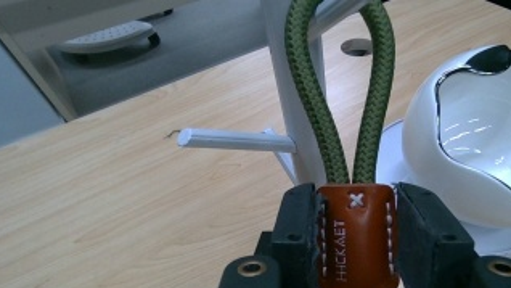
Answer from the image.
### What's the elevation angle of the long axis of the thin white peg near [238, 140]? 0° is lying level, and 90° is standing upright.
35 deg

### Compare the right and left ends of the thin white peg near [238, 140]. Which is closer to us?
left

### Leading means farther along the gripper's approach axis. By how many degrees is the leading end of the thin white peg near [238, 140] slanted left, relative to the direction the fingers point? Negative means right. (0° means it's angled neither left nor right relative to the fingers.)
-43

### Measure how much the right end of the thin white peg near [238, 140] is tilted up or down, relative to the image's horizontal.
down by 3 deg

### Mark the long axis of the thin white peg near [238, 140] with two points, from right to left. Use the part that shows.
[295, 144] and [177, 137]

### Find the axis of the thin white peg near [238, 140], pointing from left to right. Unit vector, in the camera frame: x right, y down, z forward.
x=0.80, y=0.03, z=0.60

